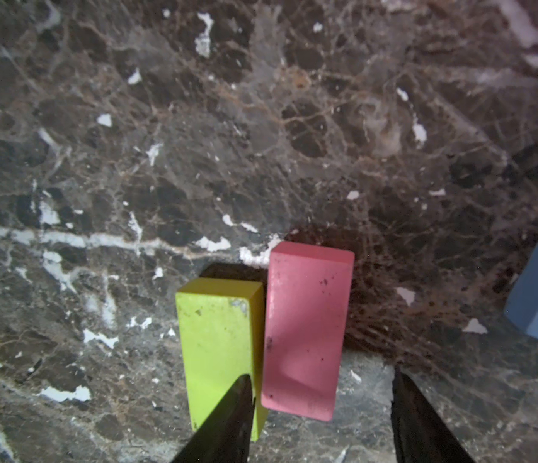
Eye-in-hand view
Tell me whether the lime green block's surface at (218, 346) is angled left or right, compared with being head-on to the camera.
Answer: left
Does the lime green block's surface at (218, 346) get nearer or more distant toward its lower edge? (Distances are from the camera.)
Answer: more distant
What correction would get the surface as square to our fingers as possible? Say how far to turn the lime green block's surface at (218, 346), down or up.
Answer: turn it down by 13°
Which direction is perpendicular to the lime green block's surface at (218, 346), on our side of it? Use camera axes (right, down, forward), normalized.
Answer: x=-0.32, y=0.20, z=-0.93
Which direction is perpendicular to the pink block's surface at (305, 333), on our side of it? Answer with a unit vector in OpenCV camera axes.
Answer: x=-0.35, y=0.19, z=-0.92
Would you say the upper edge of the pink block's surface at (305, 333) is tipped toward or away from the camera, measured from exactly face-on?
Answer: toward
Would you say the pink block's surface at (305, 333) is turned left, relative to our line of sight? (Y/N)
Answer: Y
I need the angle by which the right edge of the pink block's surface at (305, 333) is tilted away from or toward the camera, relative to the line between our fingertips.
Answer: toward by 9°
